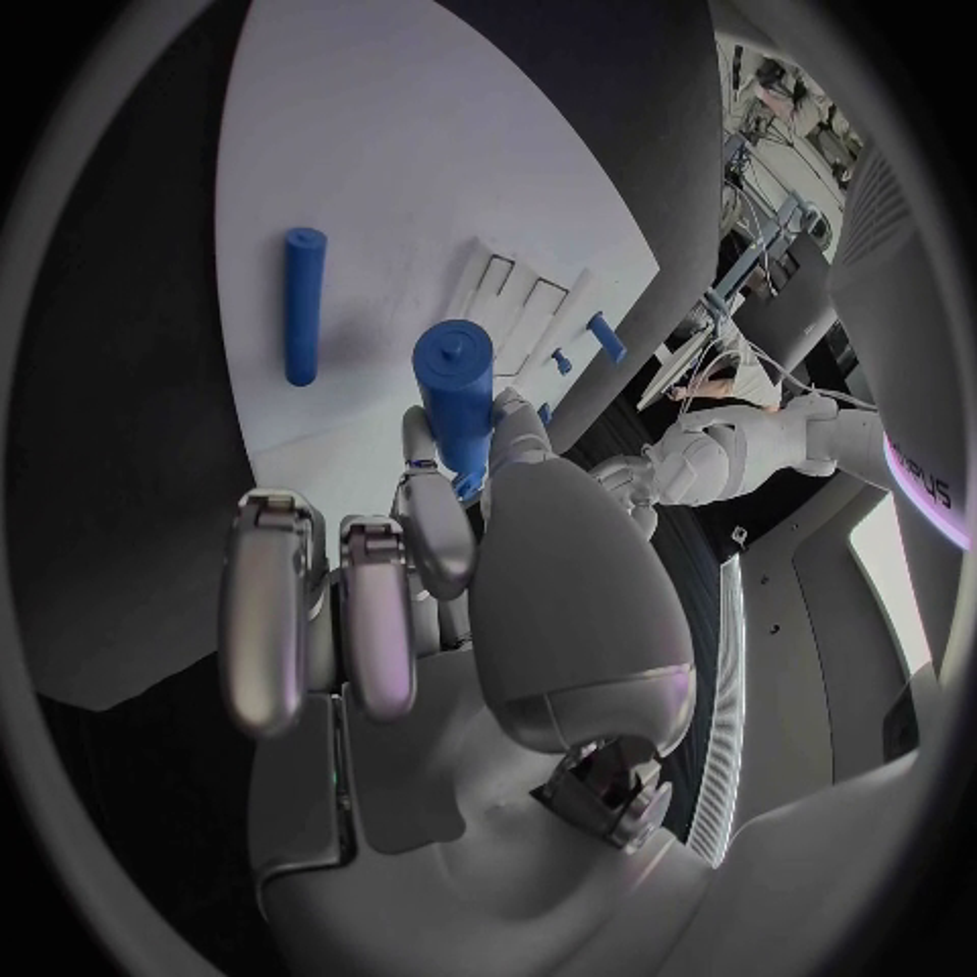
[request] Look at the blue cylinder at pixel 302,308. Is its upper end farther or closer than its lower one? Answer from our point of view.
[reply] Closer.
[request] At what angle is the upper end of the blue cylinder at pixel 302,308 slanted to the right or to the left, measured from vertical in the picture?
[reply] 3° right.
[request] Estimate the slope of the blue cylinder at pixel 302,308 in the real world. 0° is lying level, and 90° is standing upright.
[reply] 0°.
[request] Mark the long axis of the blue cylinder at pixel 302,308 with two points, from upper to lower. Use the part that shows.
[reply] 309,228 and 301,385
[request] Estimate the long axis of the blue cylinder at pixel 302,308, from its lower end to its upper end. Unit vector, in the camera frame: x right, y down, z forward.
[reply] [0.47, -0.51, -0.72]
